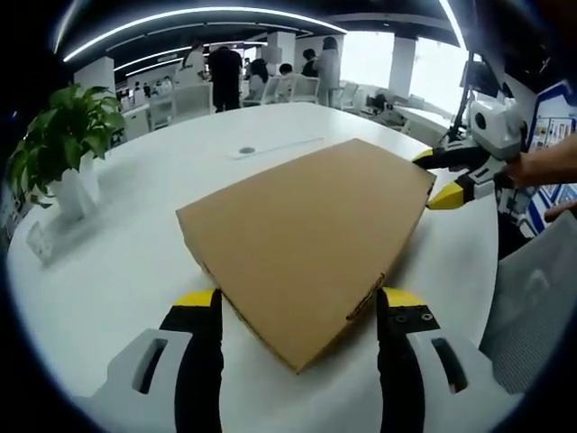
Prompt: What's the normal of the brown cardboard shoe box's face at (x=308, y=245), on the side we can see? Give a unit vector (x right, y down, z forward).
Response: [0.04, -0.69, -0.72]

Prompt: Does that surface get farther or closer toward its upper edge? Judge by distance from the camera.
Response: Farther

